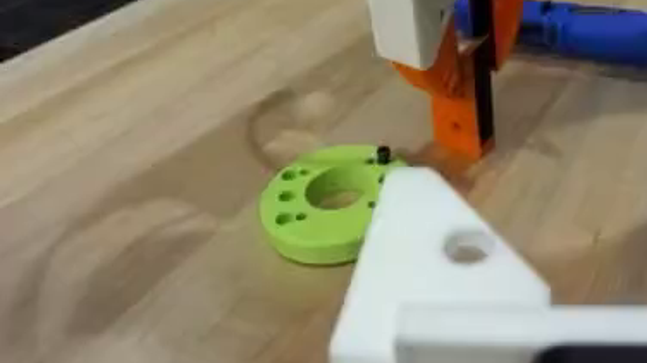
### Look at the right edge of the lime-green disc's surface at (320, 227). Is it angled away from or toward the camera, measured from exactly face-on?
Toward the camera.

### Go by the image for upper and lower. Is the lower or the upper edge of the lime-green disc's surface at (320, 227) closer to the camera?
The lower edge.

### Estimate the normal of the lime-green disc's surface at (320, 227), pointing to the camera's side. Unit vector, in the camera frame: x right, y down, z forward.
x=-0.19, y=-0.74, z=-0.64

